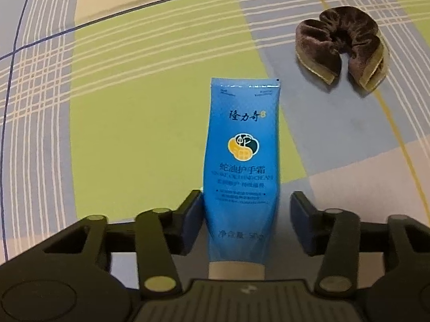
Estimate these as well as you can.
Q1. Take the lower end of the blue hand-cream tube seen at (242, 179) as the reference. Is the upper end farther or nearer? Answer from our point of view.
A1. farther

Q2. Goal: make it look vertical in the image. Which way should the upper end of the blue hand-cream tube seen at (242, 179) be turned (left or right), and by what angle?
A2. turn it left by 2 degrees

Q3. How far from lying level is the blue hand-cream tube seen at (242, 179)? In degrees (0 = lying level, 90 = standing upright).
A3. 2 degrees

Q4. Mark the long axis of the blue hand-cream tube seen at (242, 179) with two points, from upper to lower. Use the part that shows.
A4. (246, 78) and (239, 279)

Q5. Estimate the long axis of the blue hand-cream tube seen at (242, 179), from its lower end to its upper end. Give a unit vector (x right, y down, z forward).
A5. x=0.06, y=-0.98, z=0.21

